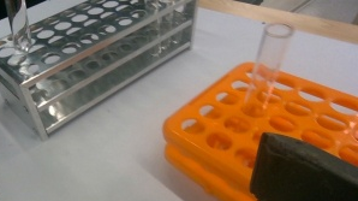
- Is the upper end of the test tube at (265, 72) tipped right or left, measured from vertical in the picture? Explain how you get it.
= Ends: upper (279, 23); lower (252, 116)
Result: right
